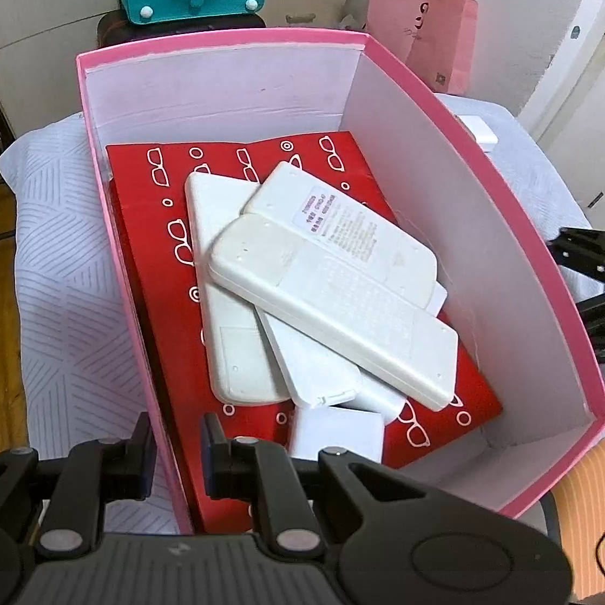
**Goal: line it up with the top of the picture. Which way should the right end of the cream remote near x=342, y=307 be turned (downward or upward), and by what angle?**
turn it up by 32°

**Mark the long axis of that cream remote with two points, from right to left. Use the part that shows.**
x=460, y=386 and x=218, y=234

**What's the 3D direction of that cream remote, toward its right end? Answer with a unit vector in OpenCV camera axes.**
[0.86, 0.51, 0.01]

